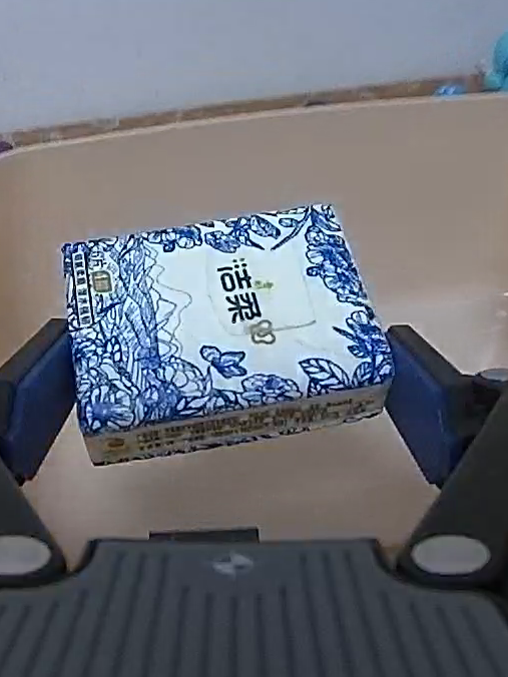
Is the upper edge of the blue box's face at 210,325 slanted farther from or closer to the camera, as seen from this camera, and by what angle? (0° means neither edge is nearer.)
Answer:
farther by 30 degrees
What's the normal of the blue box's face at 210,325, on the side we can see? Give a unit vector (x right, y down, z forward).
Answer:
x=0.03, y=-0.48, z=-0.88
